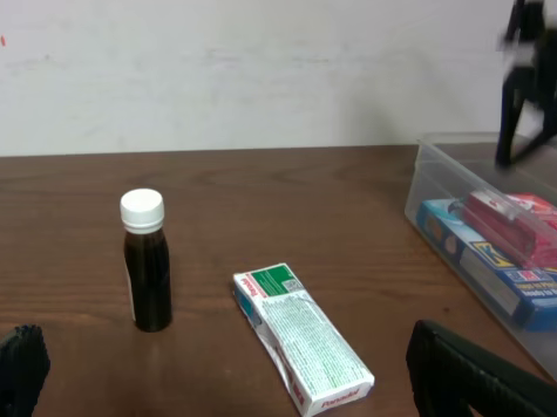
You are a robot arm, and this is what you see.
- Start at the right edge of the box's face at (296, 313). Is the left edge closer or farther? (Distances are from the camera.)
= Closer
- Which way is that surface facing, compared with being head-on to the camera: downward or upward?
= Upward
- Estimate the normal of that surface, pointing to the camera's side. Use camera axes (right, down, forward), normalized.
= [0.11, -0.84, -0.53]
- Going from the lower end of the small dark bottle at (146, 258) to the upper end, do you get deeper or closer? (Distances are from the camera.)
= Closer
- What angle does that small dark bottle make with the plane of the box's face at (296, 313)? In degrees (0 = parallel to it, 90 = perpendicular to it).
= 83°
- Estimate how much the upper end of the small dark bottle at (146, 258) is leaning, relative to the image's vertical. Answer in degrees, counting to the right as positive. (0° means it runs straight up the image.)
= -7
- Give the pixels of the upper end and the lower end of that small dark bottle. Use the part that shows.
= (138, 189) and (156, 331)
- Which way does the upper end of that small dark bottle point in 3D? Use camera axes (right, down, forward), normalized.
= [0.05, -0.89, -0.45]
